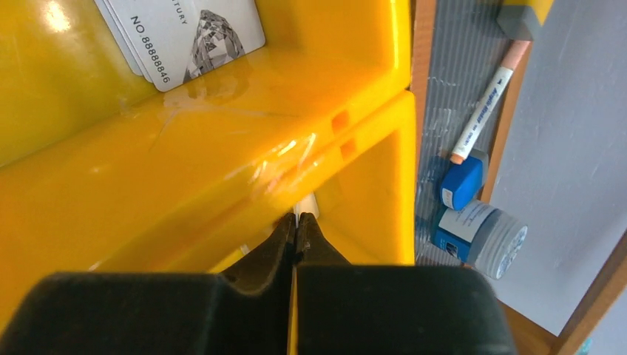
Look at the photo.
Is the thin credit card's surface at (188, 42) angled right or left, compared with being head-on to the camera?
right
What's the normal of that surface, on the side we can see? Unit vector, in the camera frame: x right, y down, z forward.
x=0.61, y=0.38, z=-0.70
